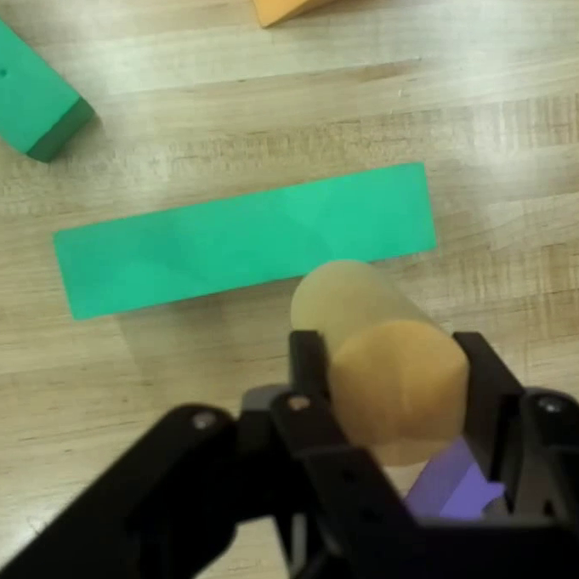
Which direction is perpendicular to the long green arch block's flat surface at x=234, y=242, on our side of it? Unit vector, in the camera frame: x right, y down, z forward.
[0.10, 0.09, -0.99]
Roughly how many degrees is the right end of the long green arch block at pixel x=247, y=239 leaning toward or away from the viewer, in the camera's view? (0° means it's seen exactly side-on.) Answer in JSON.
{"direction": "away", "degrees": 2}
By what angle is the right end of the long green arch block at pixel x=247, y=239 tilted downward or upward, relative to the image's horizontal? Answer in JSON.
{"direction": "up", "degrees": 13}
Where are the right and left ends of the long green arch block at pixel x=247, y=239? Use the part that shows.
x=429, y=197 and x=63, y=282
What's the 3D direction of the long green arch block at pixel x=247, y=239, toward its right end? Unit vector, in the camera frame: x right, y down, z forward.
[0.97, -0.23, 0.08]
